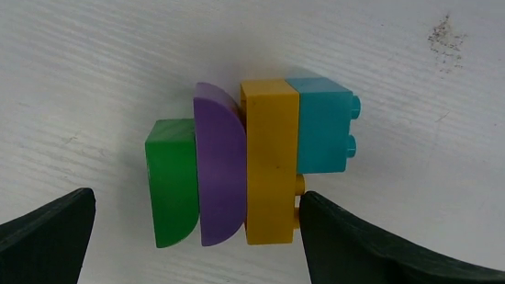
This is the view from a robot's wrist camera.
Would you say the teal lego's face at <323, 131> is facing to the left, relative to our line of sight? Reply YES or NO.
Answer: NO
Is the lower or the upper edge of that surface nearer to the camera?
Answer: the upper edge
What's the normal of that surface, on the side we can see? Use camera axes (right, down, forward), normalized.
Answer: [0.12, 0.31, -0.94]
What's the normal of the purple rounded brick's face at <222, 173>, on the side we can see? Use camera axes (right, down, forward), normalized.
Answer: [0.11, 0.32, -0.94]
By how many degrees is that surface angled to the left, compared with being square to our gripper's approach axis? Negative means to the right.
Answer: 0
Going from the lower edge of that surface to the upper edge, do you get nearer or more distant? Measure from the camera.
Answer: nearer
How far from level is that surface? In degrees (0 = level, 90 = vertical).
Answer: 0°
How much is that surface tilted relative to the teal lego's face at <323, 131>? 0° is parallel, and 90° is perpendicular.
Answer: 1°
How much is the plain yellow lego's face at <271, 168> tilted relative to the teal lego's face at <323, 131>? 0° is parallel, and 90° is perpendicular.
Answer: 1°
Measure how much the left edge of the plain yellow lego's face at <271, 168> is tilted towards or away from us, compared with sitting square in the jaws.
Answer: 0°
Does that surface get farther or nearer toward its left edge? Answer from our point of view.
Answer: nearer
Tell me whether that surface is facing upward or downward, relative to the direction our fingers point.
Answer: upward
